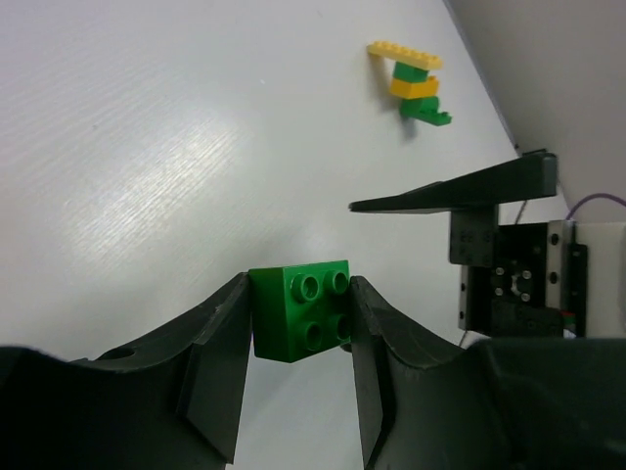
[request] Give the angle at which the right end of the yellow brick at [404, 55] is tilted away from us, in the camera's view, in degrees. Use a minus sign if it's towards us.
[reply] -28
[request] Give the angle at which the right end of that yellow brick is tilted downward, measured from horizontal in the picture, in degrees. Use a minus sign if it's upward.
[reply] 17
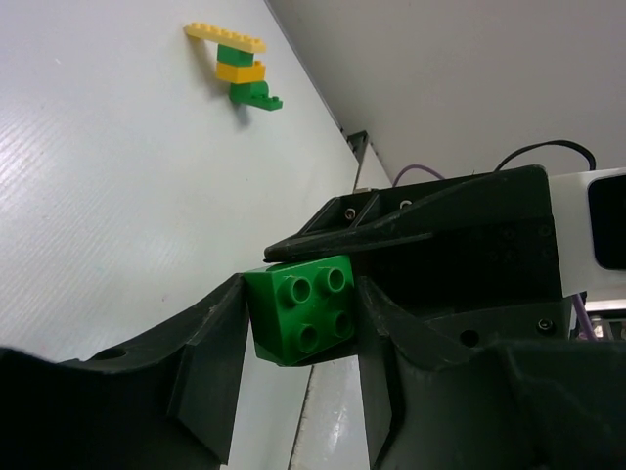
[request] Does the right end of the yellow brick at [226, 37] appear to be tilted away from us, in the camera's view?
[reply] Nope.
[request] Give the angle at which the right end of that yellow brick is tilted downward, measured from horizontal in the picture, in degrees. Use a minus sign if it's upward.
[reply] 16
